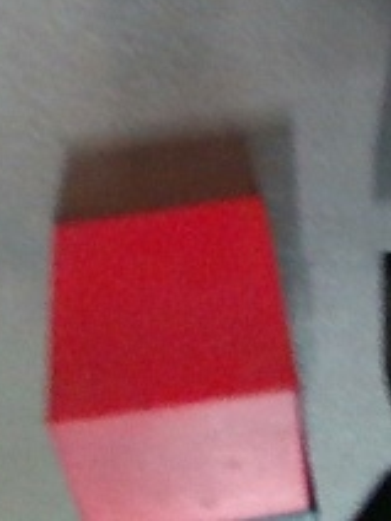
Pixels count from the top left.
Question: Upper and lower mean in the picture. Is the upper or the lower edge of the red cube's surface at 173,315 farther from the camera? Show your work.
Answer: Normal (right, down, forward): x=-0.08, y=-0.67, z=-0.74
Result: The upper edge

